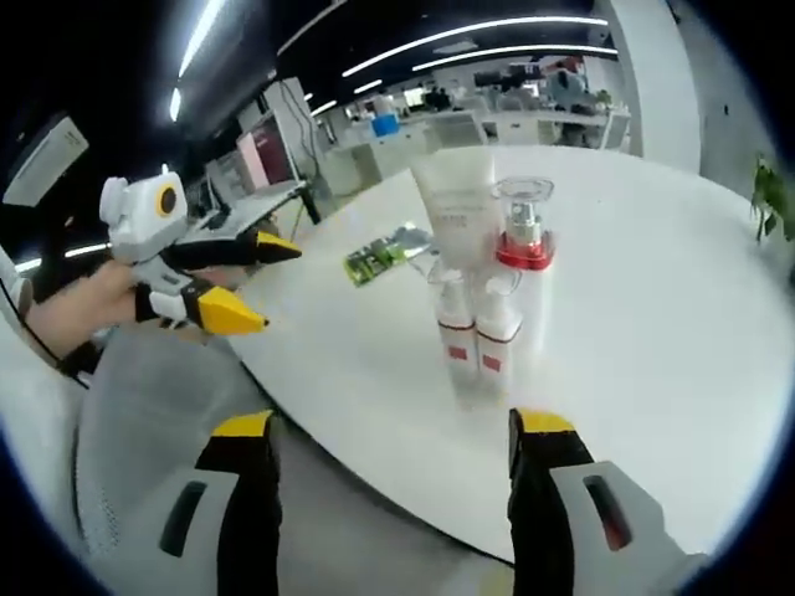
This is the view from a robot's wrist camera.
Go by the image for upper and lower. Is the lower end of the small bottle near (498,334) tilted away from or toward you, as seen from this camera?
away

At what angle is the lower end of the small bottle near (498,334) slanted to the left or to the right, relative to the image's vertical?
0°

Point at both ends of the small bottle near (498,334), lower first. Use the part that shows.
(496,394) and (496,274)

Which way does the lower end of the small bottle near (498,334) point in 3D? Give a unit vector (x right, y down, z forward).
[0.25, 0.81, 0.53]

